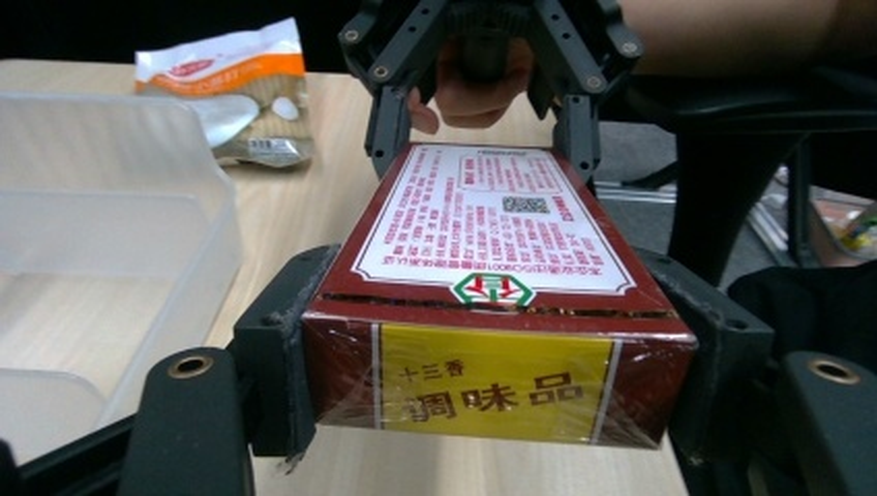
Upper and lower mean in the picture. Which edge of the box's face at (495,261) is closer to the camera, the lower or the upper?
Lower.
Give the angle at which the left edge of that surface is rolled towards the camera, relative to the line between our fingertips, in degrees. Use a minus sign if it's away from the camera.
1
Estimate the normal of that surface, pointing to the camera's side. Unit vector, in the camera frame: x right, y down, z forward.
(0.02, -0.87, -0.50)
